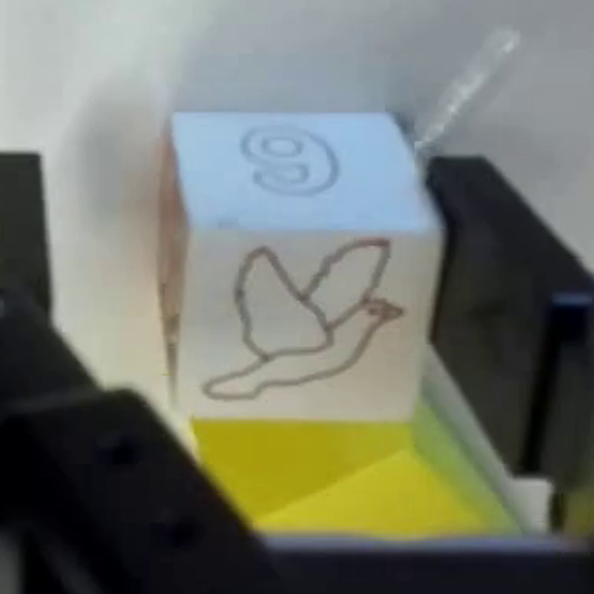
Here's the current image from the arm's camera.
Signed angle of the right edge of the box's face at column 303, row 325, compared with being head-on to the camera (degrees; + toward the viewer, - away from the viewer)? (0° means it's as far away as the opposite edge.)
-7
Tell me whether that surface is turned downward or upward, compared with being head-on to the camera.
down
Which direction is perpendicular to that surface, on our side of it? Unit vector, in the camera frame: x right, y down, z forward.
(0.09, 0.63, -0.77)
